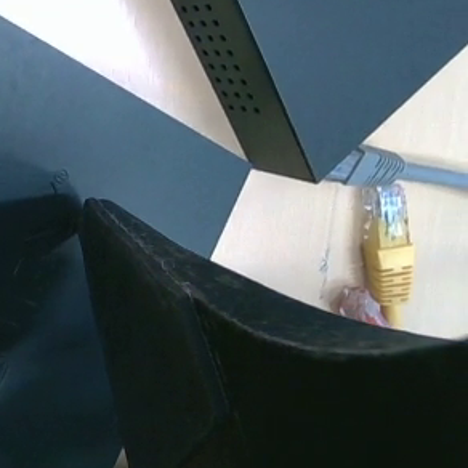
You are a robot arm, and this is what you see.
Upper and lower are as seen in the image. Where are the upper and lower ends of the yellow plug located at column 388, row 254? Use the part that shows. column 387, row 184 and column 390, row 326
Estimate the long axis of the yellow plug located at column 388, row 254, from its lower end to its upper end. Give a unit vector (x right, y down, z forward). x=-0.03, y=-0.94, z=-0.34
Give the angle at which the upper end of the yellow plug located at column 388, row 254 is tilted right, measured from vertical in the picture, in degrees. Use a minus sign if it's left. -1
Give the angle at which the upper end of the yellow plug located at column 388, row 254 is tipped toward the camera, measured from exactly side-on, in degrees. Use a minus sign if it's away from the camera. 21
